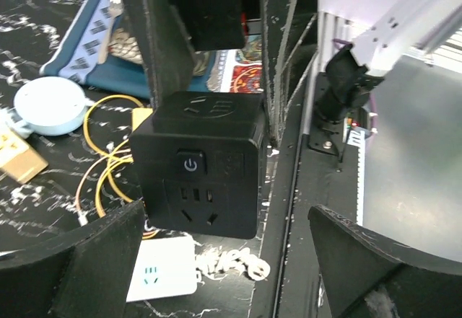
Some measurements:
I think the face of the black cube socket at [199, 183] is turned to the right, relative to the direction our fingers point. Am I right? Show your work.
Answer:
Normal (right, down, forward): (-0.19, 0.50, -0.84)
Fingers: (0.01, -0.72, 0.69)
Result: No.
